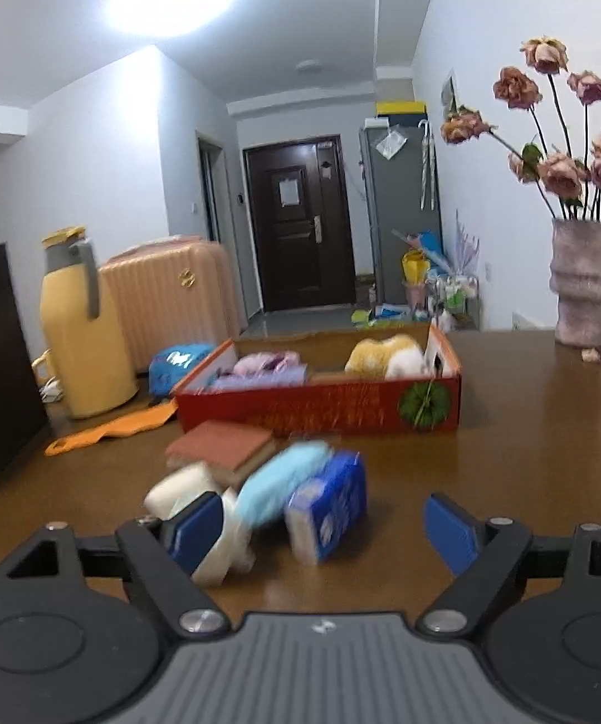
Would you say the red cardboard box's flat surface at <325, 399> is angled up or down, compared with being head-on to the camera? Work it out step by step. Normal (right, down, forward): [-0.15, 0.35, -0.93]
Result: Down
